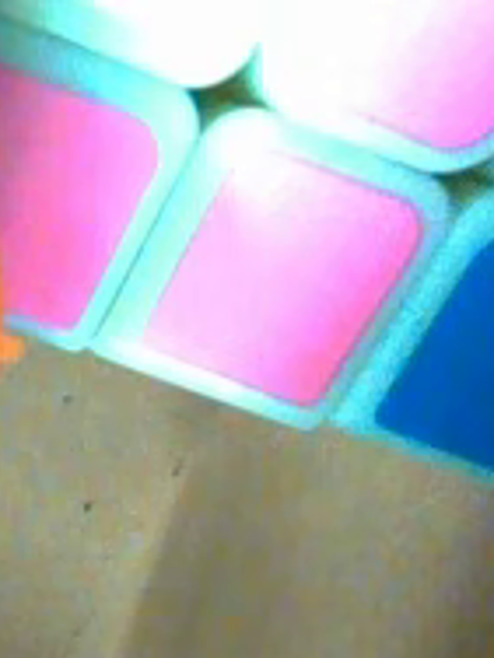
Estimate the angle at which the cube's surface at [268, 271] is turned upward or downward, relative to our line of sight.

13° down

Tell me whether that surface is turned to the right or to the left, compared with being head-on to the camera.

right

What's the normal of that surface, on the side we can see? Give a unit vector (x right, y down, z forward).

(0.28, 0.26, -0.93)

